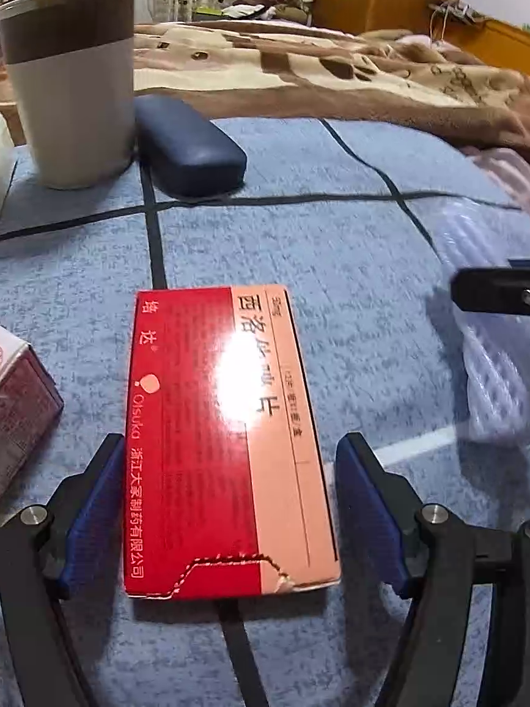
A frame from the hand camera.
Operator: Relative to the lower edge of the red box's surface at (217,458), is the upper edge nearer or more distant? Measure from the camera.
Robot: more distant
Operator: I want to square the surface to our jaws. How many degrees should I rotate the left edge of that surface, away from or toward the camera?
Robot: turn it 1 degree toward the camera
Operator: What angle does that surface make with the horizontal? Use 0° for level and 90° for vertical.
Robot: 3 degrees
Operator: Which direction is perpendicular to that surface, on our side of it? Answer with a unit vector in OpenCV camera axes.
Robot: (0.06, -0.55, -0.83)
